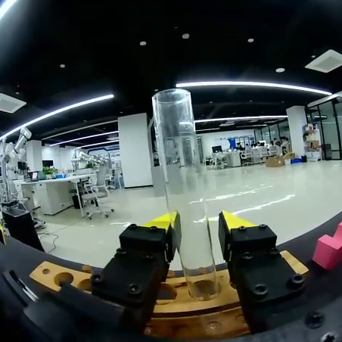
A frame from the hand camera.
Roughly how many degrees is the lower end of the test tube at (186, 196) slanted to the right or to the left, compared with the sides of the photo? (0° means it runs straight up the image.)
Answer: 10° to the right
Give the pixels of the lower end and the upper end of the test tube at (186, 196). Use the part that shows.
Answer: (207, 299) and (171, 89)
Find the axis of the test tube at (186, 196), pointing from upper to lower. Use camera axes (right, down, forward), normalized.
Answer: x=0.14, y=0.99, z=0.02
